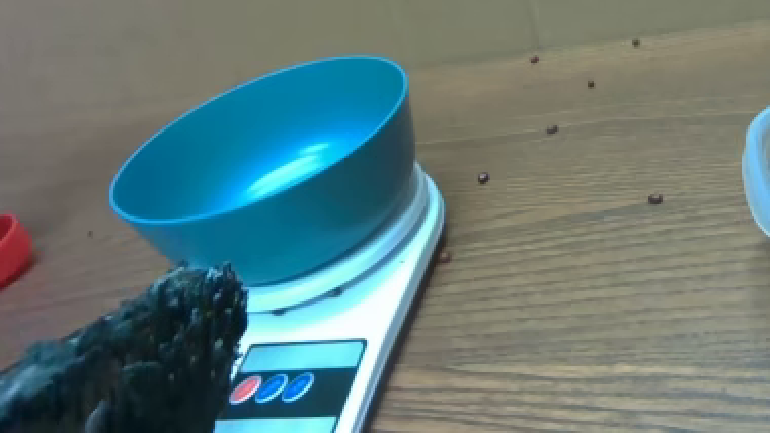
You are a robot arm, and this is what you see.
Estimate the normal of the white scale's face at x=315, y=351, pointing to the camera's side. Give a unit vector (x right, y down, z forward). [-0.36, -0.69, -0.62]
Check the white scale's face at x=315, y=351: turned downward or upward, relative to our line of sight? up
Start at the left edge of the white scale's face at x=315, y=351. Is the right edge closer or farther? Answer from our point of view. closer
